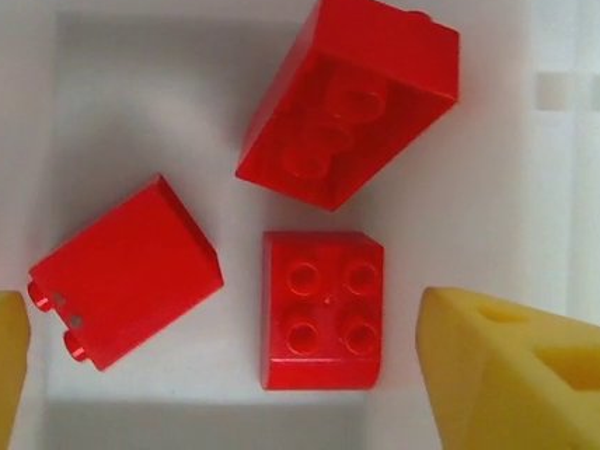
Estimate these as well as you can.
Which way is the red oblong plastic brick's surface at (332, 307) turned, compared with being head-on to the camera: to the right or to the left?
To the right
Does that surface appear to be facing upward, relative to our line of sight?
Nope
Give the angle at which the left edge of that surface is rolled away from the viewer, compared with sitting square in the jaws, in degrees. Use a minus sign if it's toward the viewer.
-3
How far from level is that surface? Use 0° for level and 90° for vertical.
5°
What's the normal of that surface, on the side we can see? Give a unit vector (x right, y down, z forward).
x=0.19, y=0.26, z=-0.95
